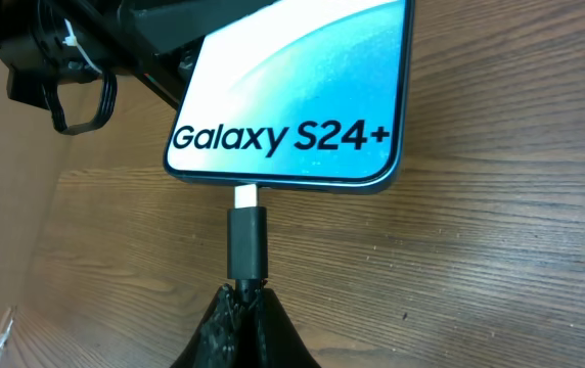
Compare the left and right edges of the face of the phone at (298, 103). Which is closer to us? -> the right edge
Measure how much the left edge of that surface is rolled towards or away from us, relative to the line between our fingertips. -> 26° away from us
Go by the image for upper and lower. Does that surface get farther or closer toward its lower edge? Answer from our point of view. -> closer
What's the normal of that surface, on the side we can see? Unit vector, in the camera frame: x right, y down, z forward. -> [-0.34, -0.34, -0.88]
